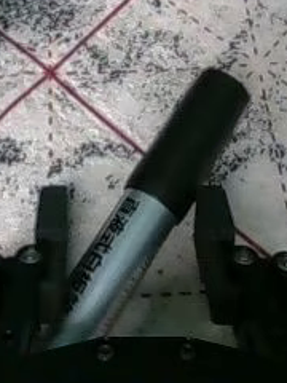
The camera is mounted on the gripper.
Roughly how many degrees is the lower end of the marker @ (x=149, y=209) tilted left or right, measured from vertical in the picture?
left by 32°
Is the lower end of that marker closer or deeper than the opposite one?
closer
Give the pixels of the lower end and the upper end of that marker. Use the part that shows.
(x=59, y=355) and (x=230, y=76)
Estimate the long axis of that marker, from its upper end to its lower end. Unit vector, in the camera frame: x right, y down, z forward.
(-0.52, 0.81, -0.28)
